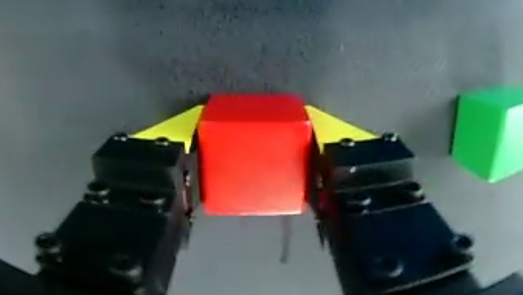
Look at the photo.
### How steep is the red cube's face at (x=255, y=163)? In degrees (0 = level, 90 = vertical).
3°

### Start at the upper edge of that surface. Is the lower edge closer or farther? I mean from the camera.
Farther

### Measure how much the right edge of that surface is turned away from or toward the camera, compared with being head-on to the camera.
0°

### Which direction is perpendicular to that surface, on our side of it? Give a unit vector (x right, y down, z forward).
[0.03, 0.36, -0.93]

